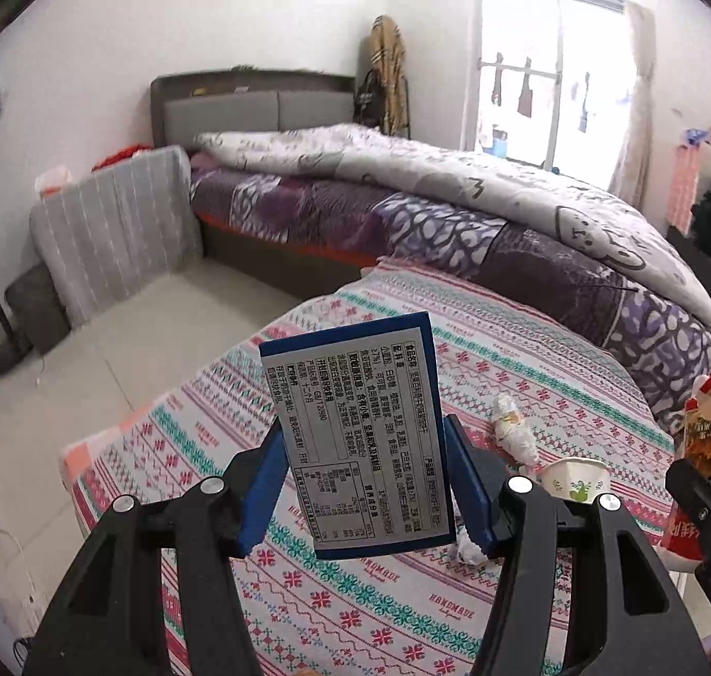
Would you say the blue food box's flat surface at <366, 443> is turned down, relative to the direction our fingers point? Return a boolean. false
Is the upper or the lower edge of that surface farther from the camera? lower
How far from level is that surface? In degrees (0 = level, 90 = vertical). 54°
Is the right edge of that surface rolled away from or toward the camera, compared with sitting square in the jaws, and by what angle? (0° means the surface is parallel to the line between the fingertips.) 4° toward
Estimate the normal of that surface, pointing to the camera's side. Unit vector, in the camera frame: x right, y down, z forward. (-0.09, 0.07, -0.99)
